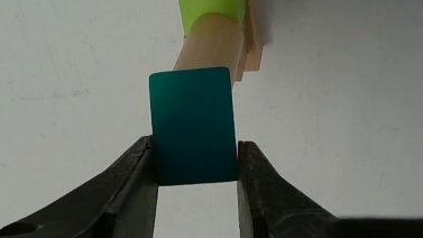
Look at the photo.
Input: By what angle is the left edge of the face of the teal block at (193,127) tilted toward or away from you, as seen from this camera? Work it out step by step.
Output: Normal (right, down, forward): x=0.00, y=0.07, z=-1.00
Result: 2° away from me.
